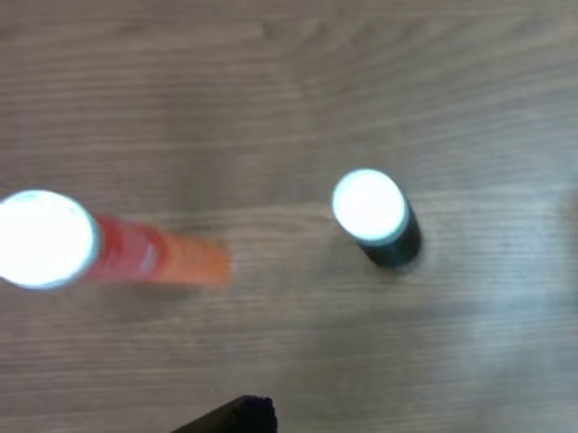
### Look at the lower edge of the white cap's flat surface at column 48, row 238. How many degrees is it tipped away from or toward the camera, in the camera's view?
5° toward

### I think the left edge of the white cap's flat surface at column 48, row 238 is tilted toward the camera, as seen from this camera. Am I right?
No

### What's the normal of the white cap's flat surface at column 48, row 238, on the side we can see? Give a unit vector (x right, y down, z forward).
[-0.16, -0.12, -0.98]

